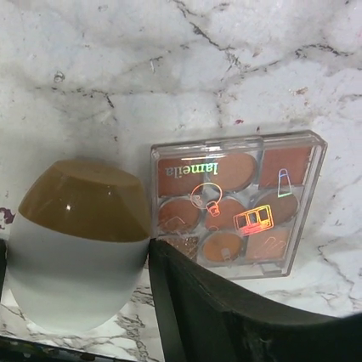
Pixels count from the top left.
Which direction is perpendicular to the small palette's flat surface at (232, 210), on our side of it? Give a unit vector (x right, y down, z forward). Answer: x=0.14, y=0.47, z=-0.87
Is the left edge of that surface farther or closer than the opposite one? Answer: closer
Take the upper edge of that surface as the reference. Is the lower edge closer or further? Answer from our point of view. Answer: further
